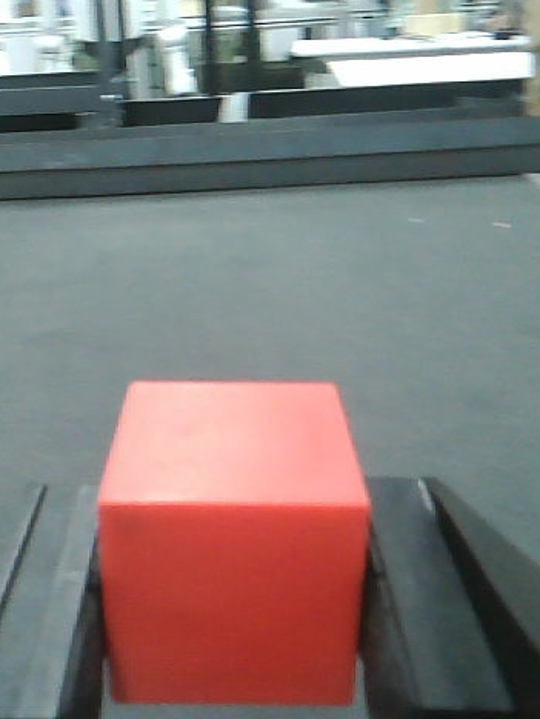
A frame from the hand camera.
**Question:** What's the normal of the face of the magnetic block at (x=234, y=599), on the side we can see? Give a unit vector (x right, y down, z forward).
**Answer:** x=0.04, y=0.44, z=-0.89

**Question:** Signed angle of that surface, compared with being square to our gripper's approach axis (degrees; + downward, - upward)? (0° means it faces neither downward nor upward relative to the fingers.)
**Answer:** 3

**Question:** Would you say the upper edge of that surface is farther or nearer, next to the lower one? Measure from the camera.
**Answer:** Nearer.

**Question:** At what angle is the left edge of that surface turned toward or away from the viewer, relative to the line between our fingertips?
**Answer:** 1 degree away from the viewer.

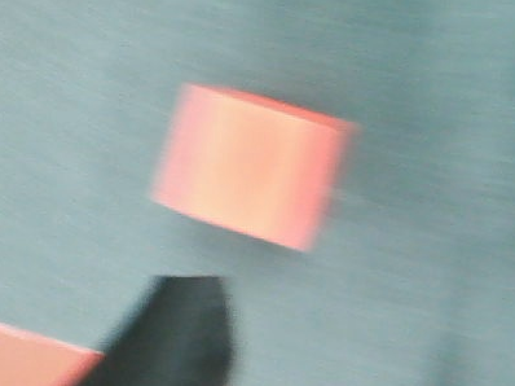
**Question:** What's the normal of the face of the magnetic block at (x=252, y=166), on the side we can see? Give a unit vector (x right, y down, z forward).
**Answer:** x=-0.28, y=0.10, z=-0.96

